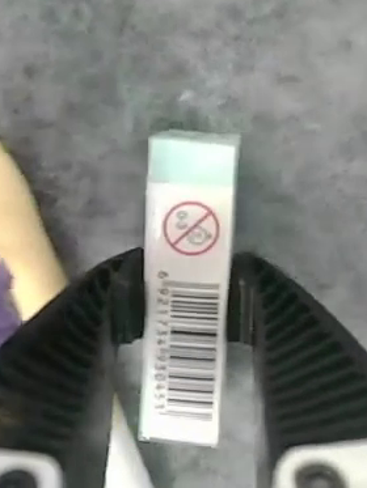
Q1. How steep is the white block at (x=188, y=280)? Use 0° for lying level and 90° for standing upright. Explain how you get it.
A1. Ends: upper (x=195, y=132); lower (x=179, y=444)
Axis, lower to upper (right, down, forward): [0.04, -0.96, -0.28]
Up: [-0.08, 0.28, -0.96]
Result: 0 deg

